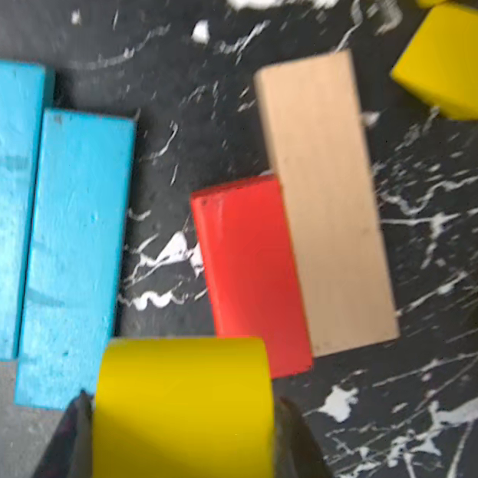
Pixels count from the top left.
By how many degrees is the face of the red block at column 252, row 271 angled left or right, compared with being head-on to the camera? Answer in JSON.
{"direction": "right", "degrees": 7}

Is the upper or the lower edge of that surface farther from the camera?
the lower edge

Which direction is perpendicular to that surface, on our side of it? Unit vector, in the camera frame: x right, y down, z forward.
x=0.10, y=0.23, z=-0.97

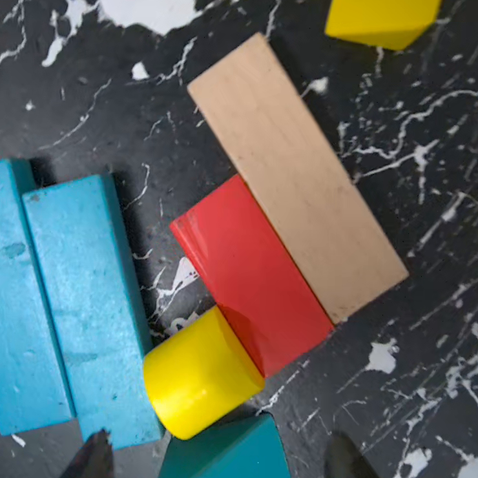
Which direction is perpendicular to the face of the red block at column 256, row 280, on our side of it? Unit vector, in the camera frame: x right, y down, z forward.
x=-0.05, y=0.17, z=-0.98

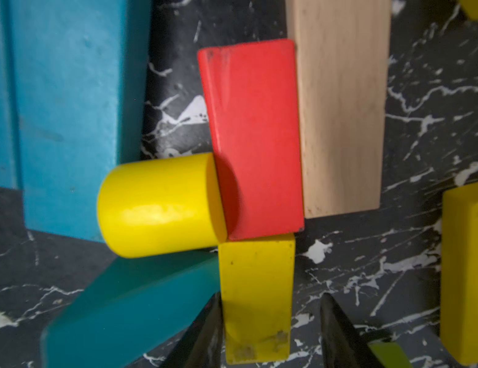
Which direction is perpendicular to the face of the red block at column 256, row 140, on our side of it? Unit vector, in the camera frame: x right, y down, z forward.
x=-0.10, y=0.30, z=-0.95

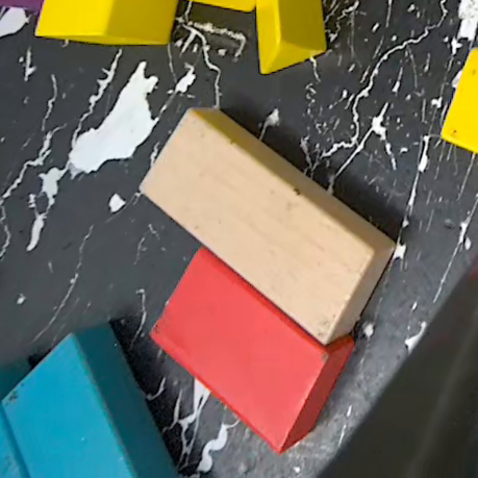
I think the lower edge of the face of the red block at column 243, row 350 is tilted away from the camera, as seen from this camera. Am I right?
yep

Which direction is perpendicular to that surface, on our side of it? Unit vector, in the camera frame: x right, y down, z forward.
x=-0.63, y=0.07, z=-0.77

